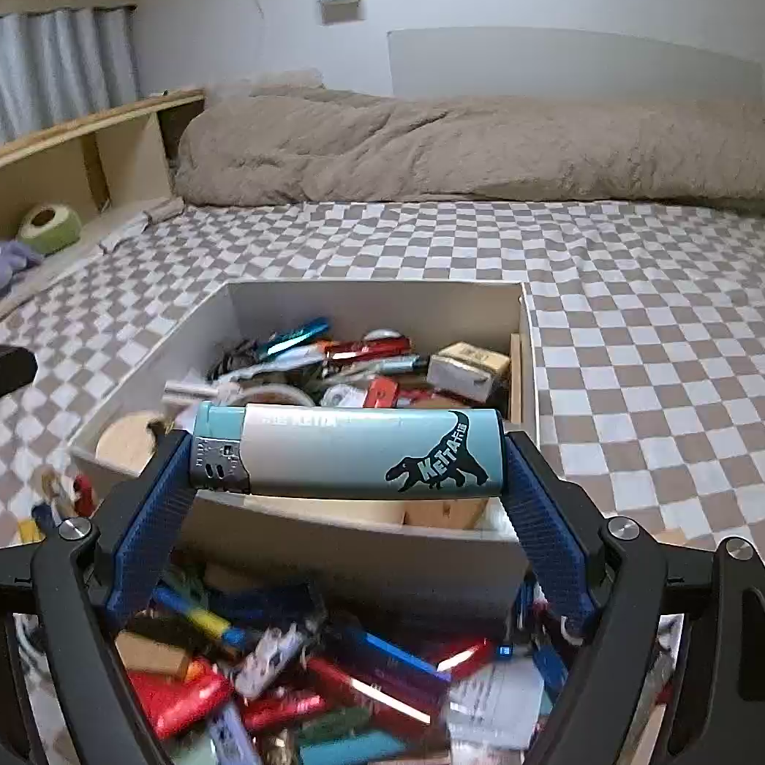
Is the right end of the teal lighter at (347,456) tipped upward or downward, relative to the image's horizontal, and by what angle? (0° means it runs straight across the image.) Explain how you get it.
Ends: right (503,454); left (191,447)
Result: Down by 1°.

